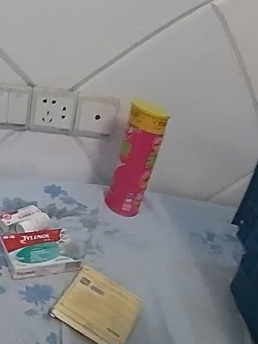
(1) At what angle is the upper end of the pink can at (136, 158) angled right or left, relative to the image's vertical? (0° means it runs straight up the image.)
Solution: right by 17°
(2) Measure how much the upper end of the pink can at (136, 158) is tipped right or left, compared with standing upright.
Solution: right by 1°
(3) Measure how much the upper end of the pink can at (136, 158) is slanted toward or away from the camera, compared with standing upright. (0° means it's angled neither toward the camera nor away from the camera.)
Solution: away by 1°
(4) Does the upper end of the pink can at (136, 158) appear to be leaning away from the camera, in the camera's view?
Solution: no
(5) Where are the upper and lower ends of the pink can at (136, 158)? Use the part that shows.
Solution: (152, 103) and (118, 213)
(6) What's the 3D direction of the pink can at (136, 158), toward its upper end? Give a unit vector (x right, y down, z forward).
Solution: (0.32, -0.86, -0.41)
